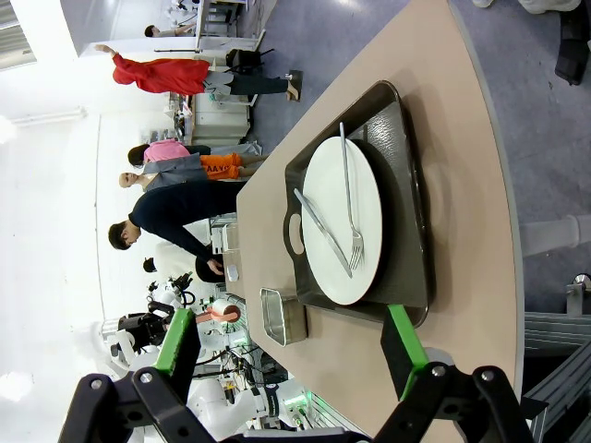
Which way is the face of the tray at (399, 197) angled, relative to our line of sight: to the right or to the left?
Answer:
left
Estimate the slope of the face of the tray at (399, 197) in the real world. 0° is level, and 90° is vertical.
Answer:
5°
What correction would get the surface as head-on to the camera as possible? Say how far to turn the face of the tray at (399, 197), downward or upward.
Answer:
turn it 1° up
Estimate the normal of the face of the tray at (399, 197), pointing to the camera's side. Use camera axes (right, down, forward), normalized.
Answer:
[-0.90, 0.06, -0.43]
